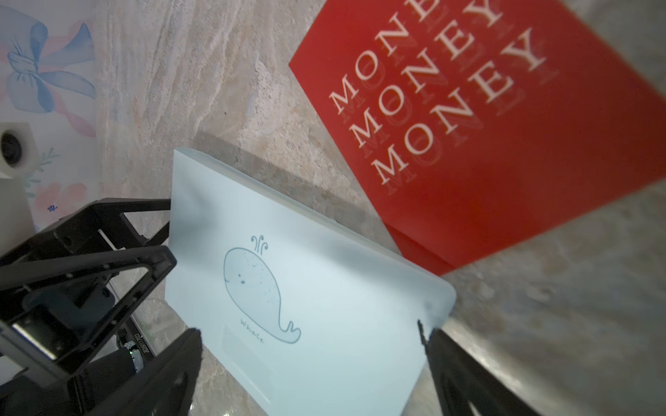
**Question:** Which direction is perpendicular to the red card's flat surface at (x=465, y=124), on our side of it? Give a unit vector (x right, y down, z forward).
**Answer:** [-0.53, 0.10, -0.84]

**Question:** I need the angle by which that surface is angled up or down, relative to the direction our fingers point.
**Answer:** Up by 19°

